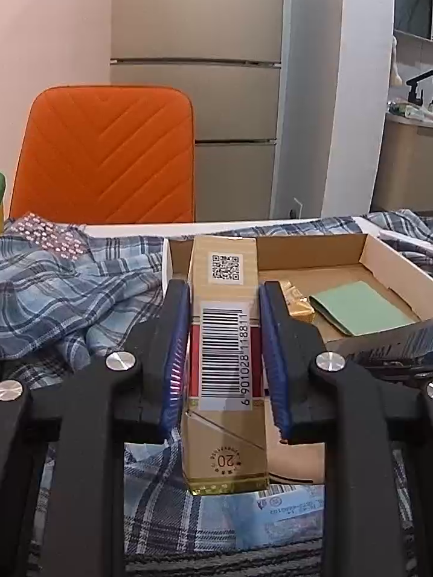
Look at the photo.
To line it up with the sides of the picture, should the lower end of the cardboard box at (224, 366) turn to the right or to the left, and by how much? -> turn it 1 degree left
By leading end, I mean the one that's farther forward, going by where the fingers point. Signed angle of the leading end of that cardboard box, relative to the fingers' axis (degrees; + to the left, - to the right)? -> 0
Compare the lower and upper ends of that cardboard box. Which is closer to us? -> lower
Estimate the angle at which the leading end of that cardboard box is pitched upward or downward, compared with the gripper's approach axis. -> 34 degrees up
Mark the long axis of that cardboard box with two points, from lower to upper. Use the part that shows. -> (226, 494) and (222, 236)
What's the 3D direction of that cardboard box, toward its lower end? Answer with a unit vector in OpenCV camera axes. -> (0.01, 0.90, -0.44)
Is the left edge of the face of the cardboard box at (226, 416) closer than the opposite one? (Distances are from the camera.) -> yes
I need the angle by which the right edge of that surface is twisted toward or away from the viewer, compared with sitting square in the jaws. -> 7 degrees away
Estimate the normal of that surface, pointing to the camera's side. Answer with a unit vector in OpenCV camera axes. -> (0.13, -0.41, -0.90)
